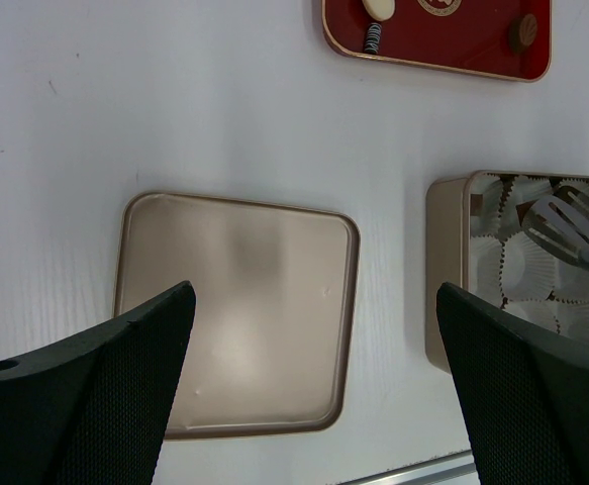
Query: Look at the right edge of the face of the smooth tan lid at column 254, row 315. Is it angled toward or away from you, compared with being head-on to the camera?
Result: away
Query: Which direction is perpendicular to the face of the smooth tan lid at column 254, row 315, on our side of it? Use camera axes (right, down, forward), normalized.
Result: (0.25, 0.02, -0.97)
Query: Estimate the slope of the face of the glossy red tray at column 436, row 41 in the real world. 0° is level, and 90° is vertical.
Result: 0°
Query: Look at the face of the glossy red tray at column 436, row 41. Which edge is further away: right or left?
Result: right
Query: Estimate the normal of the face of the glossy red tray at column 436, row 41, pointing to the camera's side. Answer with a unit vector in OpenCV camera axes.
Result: (0.24, 0.02, -0.97)
